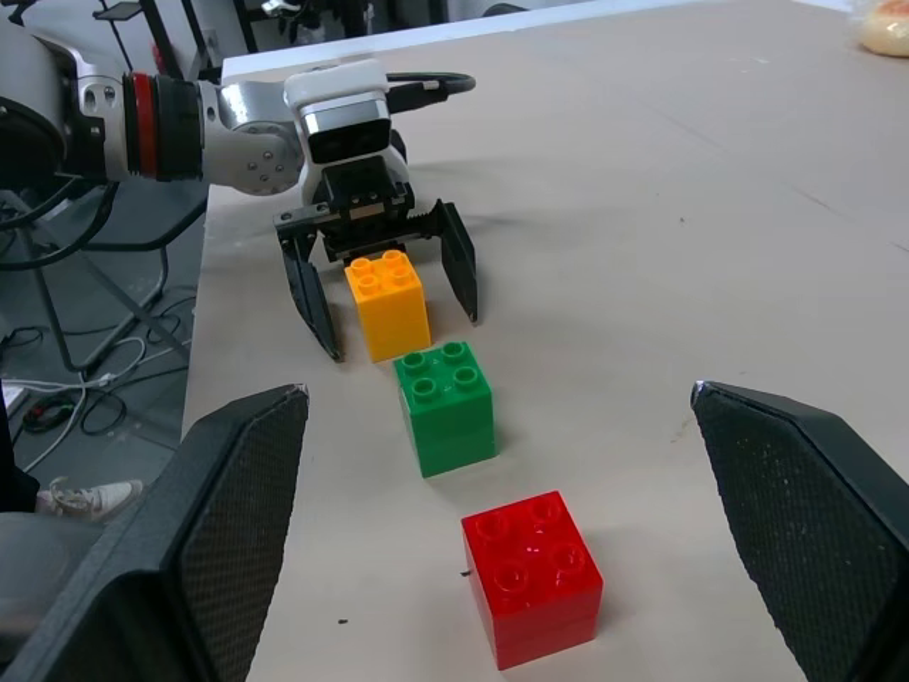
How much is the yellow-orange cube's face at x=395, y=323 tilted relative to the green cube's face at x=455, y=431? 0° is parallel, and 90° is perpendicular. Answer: 0 deg
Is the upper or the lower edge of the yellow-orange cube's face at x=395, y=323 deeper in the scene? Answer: lower
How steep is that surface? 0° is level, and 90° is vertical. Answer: 90 deg
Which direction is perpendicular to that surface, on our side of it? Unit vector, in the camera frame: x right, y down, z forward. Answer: [0.29, 0.61, -0.74]
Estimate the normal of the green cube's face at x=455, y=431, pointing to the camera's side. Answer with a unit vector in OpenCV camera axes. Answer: [0.29, 0.61, -0.74]
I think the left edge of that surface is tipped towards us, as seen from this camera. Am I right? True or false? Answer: true
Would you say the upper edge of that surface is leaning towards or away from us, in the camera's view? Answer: towards
